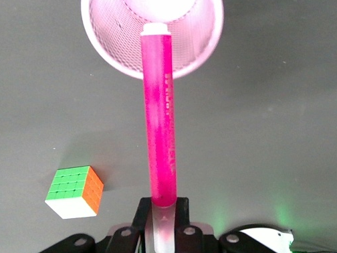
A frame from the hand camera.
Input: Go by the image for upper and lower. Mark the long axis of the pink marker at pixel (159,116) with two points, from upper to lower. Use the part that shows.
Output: (154,23) and (164,206)
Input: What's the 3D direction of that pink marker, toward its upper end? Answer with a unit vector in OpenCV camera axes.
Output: x=-0.04, y=-0.96, z=-0.28
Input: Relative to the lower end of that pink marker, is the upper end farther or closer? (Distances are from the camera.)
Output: closer
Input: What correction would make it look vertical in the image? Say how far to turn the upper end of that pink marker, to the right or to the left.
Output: turn it to the right by 3°
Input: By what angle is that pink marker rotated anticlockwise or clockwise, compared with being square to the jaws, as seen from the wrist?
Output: 0°
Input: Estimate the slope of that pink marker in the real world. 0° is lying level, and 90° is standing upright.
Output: 28°
